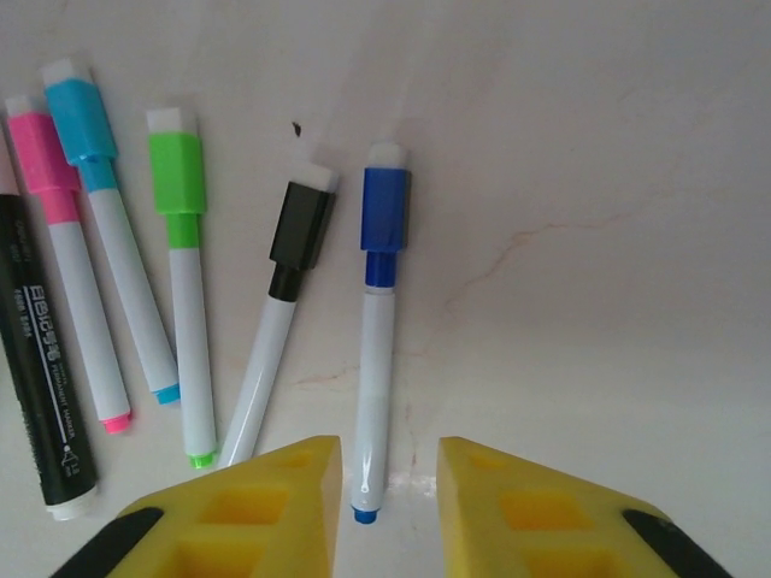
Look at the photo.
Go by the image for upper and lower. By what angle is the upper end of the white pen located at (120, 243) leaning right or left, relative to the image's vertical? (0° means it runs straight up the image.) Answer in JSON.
{"direction": "left", "degrees": 18}
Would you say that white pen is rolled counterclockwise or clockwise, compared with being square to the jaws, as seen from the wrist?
counterclockwise
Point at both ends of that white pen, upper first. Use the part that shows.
(62, 59) and (170, 402)
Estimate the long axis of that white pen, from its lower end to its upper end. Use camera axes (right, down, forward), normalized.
[-0.26, -0.96, -0.09]
